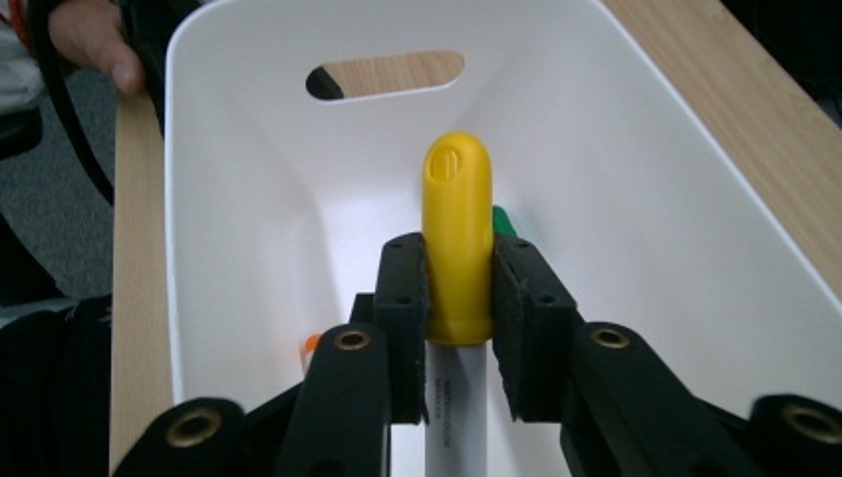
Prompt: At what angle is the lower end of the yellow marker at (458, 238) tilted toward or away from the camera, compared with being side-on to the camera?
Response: 6° toward.

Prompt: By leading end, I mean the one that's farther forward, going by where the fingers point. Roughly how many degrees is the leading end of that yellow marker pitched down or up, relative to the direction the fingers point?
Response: 66° up.

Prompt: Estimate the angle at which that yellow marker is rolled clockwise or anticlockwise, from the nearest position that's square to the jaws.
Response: 0°.

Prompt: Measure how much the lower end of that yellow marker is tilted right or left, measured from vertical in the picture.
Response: 0°.

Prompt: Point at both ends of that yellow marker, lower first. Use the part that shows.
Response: (459, 344) and (458, 132)

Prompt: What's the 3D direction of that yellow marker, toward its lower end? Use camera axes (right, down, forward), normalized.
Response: x=0.00, y=1.00, z=-0.10

